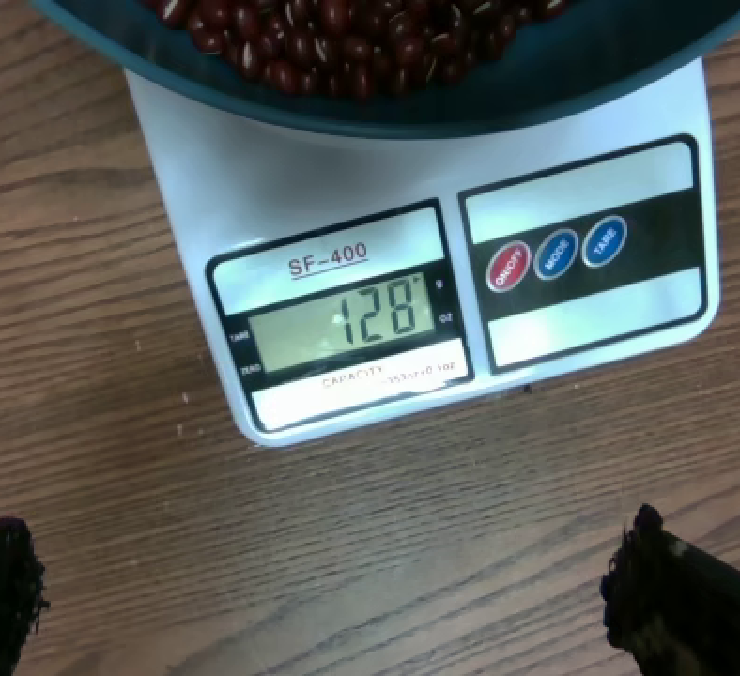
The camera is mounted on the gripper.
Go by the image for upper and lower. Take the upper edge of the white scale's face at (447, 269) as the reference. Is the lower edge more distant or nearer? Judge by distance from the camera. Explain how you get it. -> Normal (right, down, forward): x=0.10, y=0.29, z=-0.95
Result: more distant
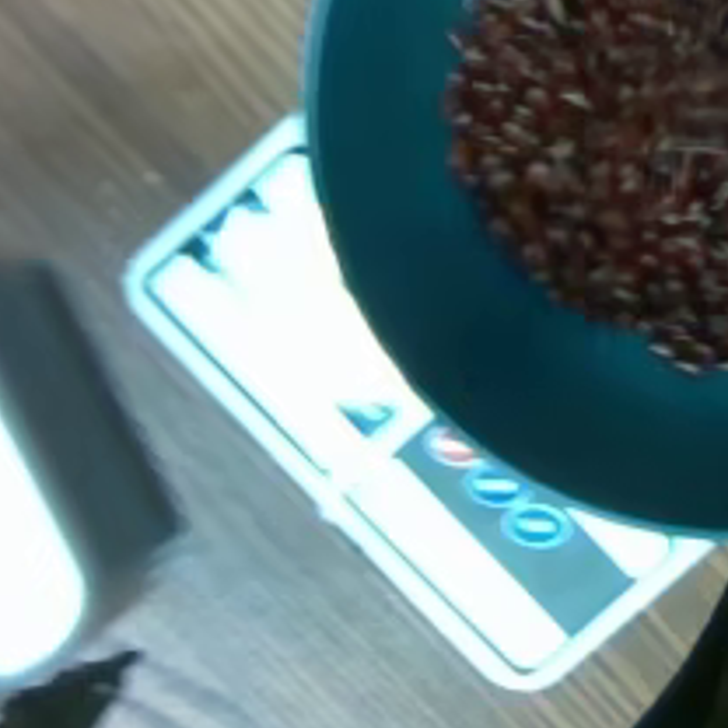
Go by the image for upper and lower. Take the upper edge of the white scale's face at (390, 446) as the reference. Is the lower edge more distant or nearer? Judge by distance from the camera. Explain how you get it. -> Normal (right, down, forward): x=-0.39, y=0.26, z=-0.88
Result: more distant
